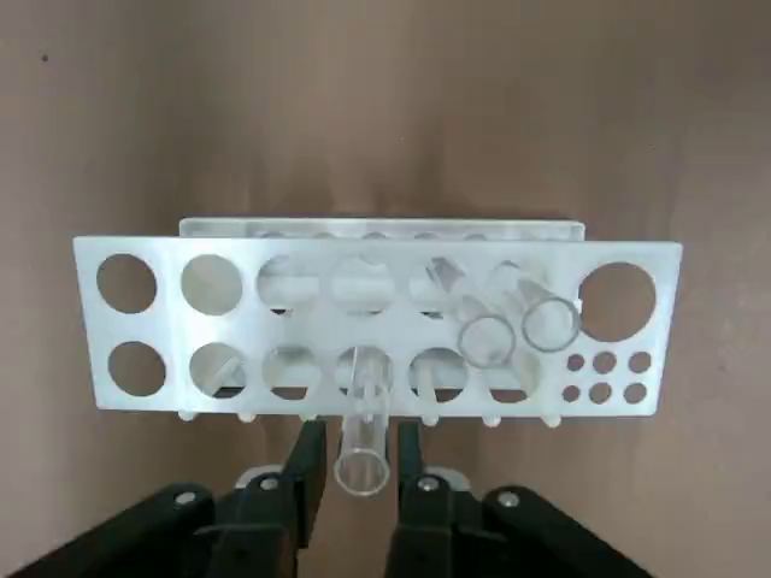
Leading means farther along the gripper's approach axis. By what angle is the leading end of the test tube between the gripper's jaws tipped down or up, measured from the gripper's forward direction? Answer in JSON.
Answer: {"direction": "up", "degrees": 14}
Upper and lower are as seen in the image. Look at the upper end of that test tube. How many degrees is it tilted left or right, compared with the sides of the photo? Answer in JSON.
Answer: {"direction": "right", "degrees": 5}
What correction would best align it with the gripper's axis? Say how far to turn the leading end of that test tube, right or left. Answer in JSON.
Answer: {"turn": "none", "degrees": 0}
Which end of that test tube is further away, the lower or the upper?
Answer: the upper end
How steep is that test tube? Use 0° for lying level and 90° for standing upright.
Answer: 82°
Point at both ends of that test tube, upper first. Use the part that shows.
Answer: column 372, row 347 and column 360, row 496
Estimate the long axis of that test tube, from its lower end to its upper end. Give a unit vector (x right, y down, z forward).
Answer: x=0.01, y=-0.35, z=0.94
